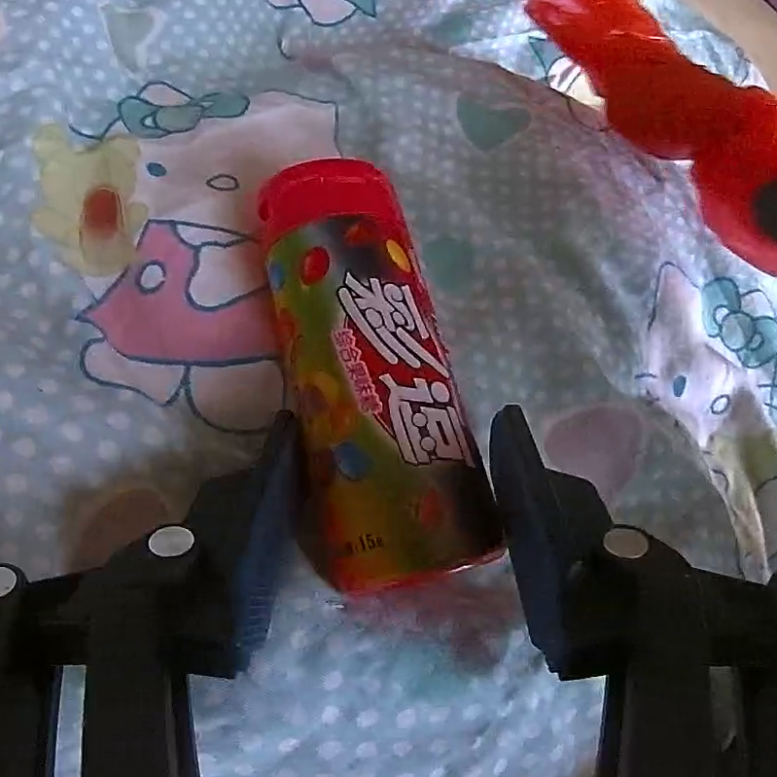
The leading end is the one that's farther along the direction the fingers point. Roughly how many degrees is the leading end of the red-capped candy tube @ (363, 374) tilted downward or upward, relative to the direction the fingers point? Up by 45 deg
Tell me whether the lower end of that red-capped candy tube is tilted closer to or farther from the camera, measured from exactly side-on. Closer
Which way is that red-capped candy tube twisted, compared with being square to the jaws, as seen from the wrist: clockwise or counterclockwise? CCW
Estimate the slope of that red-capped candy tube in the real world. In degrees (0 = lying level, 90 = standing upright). 2 deg
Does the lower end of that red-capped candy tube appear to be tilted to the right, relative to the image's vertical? Yes
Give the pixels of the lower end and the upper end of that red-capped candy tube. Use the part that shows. (414, 585) and (316, 160)
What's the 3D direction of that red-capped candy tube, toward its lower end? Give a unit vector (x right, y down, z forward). (0.22, 0.92, -0.33)
